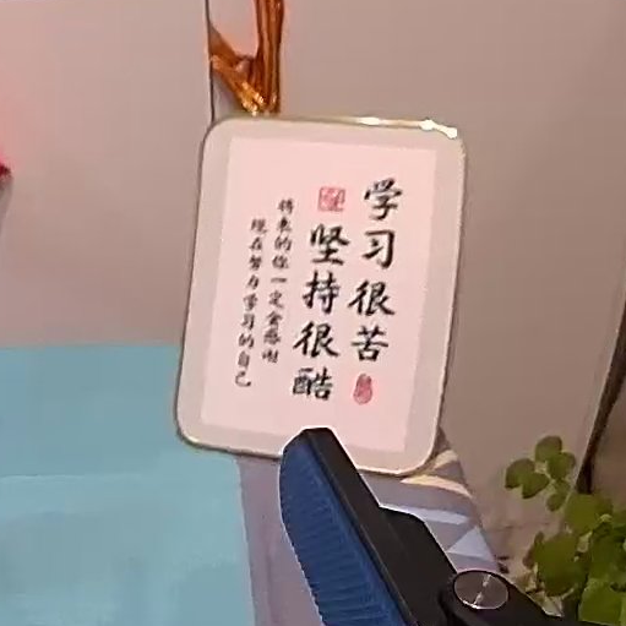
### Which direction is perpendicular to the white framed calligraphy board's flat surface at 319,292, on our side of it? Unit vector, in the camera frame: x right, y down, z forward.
[-0.13, 0.03, -0.99]

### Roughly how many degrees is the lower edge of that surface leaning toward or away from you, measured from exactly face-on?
0°

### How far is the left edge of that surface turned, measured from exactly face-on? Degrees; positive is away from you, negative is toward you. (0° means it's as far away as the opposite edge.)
7

